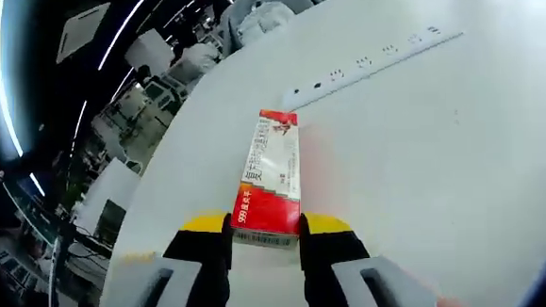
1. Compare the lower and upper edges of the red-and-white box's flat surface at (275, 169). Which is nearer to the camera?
Lower.
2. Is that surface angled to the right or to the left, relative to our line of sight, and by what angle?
Right by 10°.
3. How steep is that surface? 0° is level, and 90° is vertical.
40°.
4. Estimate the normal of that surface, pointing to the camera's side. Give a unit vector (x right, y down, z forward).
x=0.13, y=-0.69, z=-0.71
